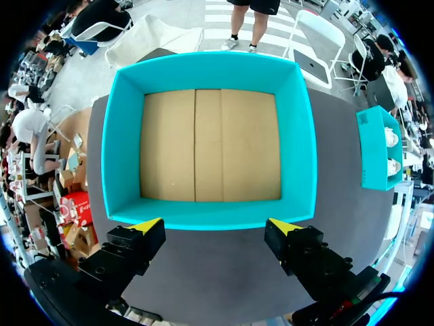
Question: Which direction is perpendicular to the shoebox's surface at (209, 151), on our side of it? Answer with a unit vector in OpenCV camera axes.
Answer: [0.02, -0.02, -1.00]

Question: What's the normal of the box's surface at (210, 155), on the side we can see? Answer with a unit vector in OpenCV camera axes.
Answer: [0.02, -0.02, -1.00]

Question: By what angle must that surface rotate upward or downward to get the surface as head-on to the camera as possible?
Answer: Turn it 4° down

